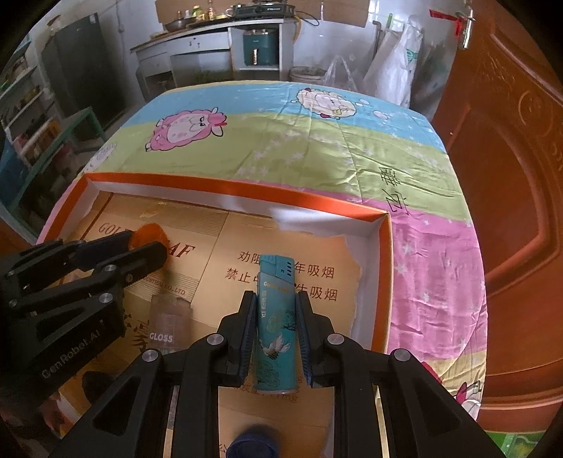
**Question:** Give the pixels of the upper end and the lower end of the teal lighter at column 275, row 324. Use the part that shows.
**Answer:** column 276, row 255 and column 274, row 393

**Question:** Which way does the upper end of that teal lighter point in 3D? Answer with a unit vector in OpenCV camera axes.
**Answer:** [0.00, -0.82, 0.57]

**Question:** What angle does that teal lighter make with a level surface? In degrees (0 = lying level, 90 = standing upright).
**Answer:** 2°

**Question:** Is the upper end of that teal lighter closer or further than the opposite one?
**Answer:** Further

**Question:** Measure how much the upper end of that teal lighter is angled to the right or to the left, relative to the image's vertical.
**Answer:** 1° to the right

